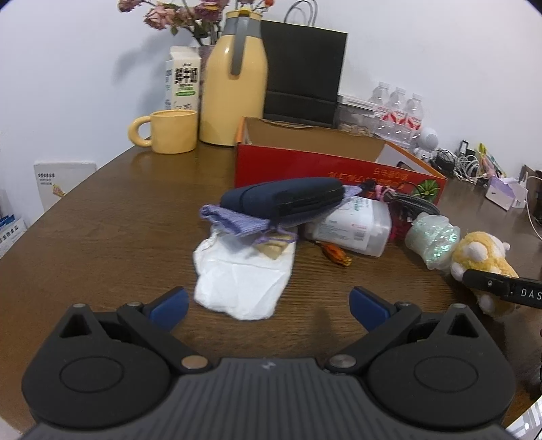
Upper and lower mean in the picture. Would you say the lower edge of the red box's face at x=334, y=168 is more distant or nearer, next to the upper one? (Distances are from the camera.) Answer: more distant
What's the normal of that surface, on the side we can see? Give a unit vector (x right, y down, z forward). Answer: x=0.04, y=0.55, z=-0.83
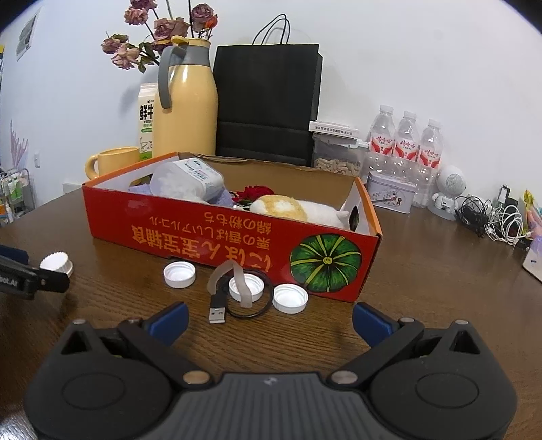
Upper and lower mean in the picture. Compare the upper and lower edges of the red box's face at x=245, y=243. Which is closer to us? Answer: the upper edge
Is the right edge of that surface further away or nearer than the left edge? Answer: nearer
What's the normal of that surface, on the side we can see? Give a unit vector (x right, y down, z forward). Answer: x=-0.24, y=0.41, z=-0.88
